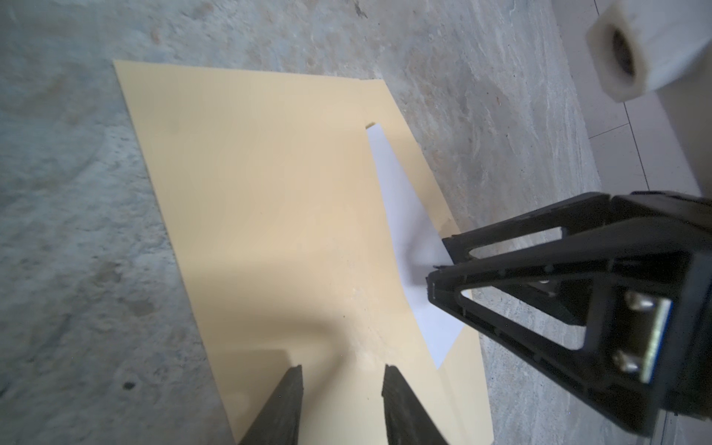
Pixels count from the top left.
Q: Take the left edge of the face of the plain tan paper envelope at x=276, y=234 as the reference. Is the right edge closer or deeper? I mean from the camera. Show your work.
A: Normal (right, down, forward): (0.57, -0.21, -0.80)
Result: deeper
